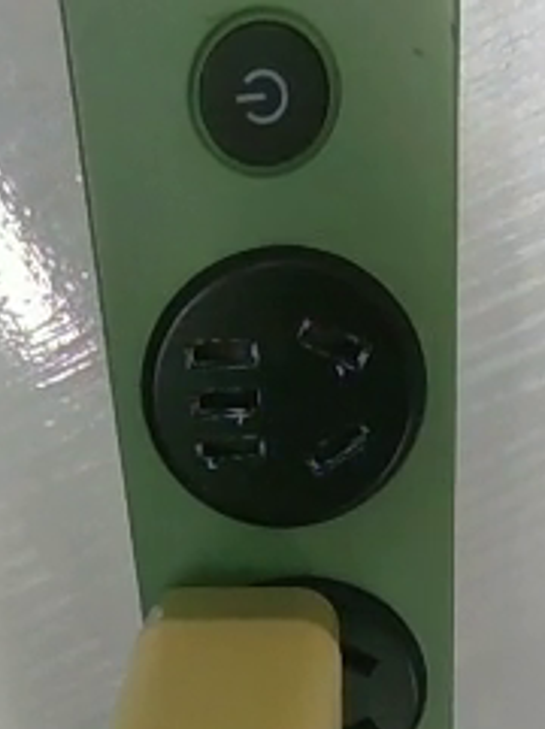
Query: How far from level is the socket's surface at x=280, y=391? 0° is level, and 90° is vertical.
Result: 1°
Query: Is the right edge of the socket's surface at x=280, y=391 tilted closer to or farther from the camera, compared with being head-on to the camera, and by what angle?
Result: 0°
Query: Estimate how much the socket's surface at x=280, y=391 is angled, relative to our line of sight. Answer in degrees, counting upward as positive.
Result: -16
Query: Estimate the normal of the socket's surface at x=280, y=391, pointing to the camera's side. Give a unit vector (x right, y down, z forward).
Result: [-0.01, 0.25, -0.97]
